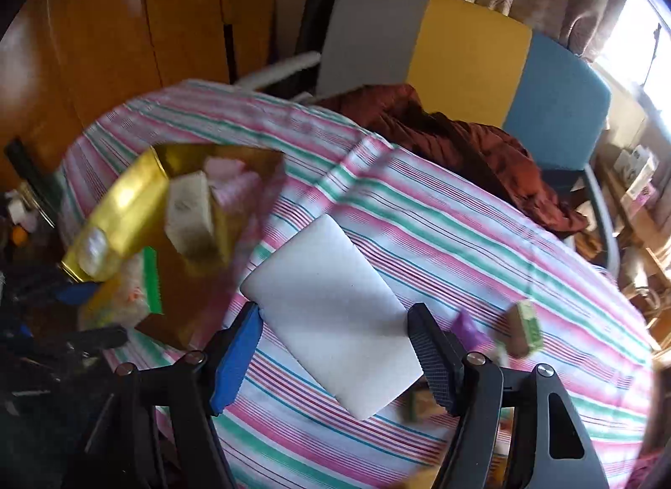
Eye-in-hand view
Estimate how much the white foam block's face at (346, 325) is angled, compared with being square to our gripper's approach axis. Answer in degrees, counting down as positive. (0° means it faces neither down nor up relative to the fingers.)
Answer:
-20
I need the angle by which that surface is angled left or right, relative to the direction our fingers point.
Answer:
right by 4°
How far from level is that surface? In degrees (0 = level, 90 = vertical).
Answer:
31°
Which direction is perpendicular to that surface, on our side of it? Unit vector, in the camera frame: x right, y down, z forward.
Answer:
[0.07, -0.06, -1.00]
